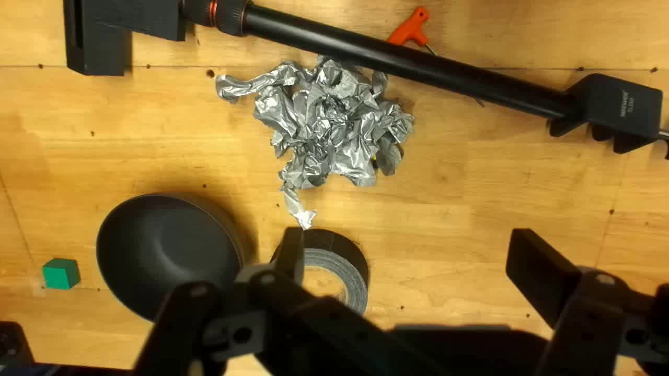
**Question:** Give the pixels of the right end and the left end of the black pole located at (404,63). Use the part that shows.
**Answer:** (575,111) and (243,17)

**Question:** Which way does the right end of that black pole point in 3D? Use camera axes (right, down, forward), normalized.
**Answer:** (0.96, 0.27, 0.01)

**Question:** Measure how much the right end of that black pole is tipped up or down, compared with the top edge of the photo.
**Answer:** 16 degrees down

